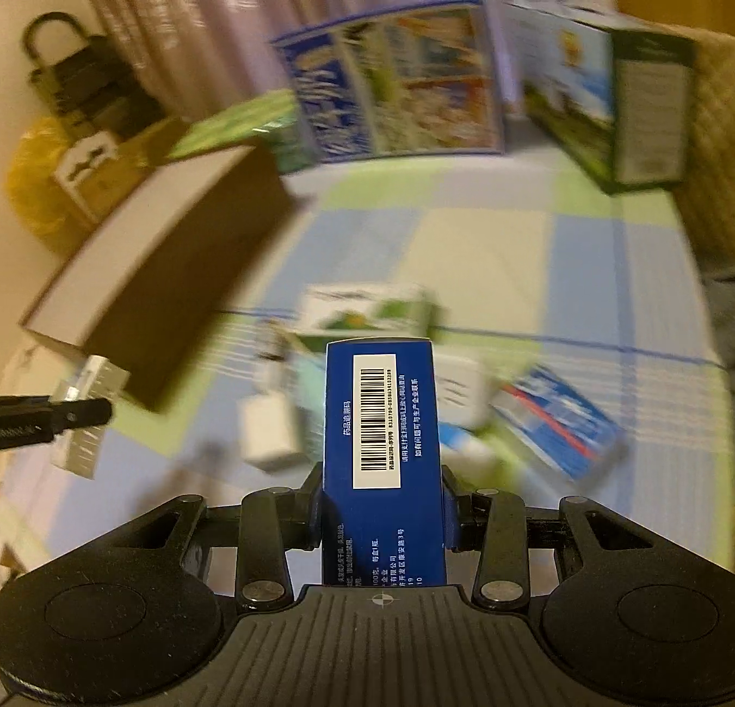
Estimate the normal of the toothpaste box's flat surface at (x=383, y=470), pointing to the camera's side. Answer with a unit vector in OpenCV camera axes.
[-0.05, -0.47, -0.88]

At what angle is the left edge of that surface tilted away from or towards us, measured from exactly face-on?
1 degree away

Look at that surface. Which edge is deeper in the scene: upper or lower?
upper

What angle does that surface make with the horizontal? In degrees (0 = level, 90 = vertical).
16 degrees

